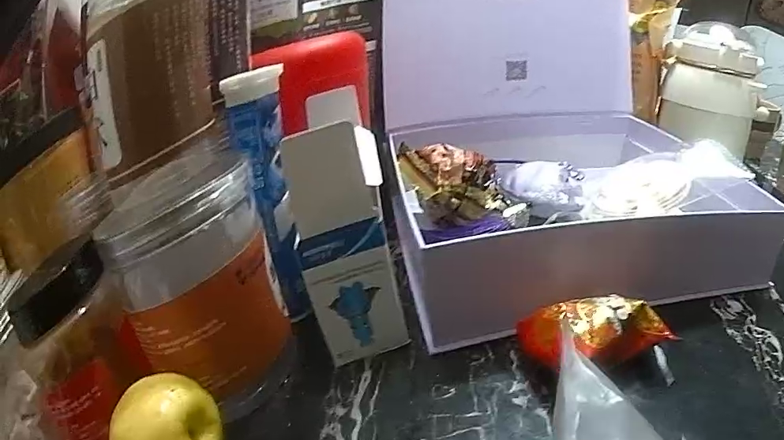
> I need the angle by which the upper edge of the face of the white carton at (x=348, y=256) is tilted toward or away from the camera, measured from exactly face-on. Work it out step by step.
Normal (right, down, forward): (0.13, 0.38, -0.91)
Result: 26° toward
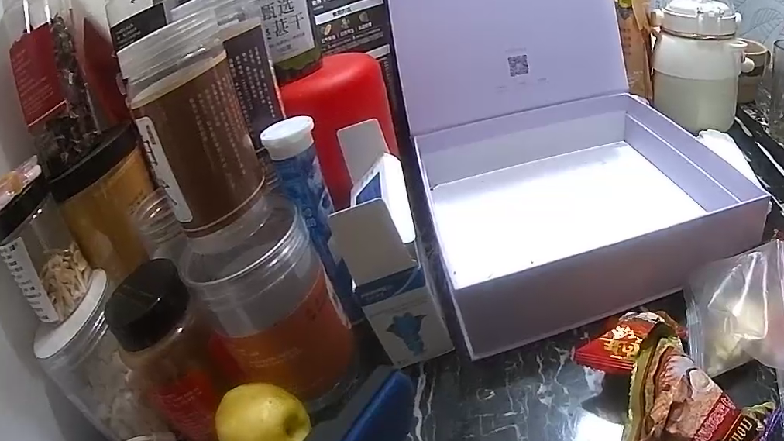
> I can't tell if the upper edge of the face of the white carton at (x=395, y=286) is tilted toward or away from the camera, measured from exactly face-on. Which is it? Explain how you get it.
Normal (right, down, forward): (0.10, 0.52, -0.85)
Result: Toward
